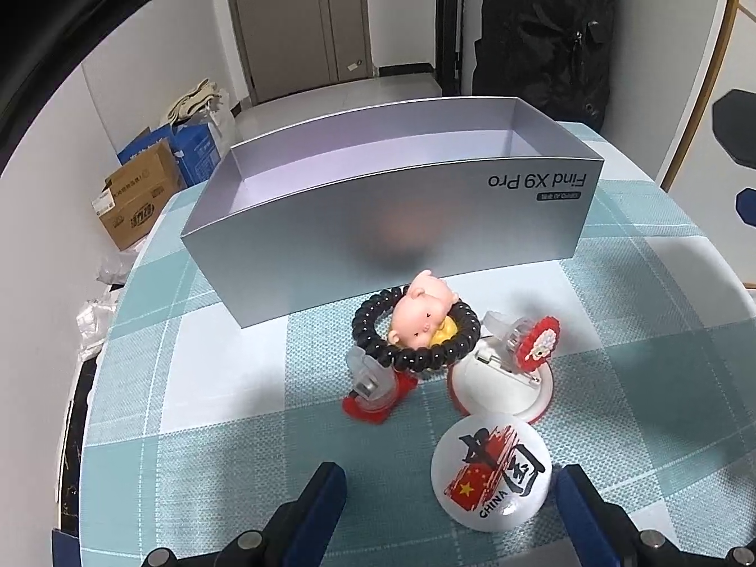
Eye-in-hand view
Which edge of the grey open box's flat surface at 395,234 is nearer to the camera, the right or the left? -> the left edge
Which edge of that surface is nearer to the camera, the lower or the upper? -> the upper edge
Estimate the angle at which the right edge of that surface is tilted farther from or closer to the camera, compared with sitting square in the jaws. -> farther from the camera by 15°
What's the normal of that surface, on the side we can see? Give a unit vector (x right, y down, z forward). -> [0.15, 0.69, -0.71]
